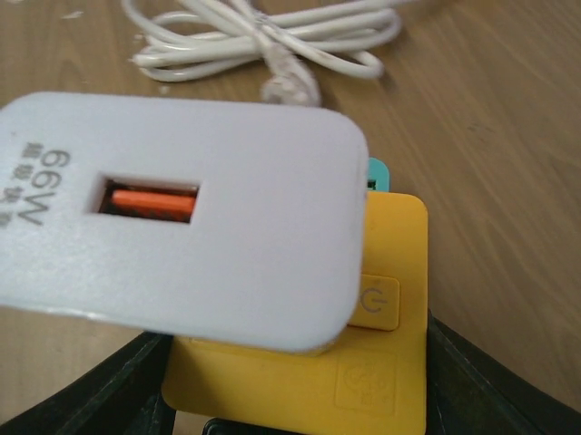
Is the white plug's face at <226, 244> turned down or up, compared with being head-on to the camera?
Up
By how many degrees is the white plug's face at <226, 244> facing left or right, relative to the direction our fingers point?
Left by 2 degrees
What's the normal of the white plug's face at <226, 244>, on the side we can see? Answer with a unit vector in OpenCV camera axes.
(-0.04, -0.33, -0.94)
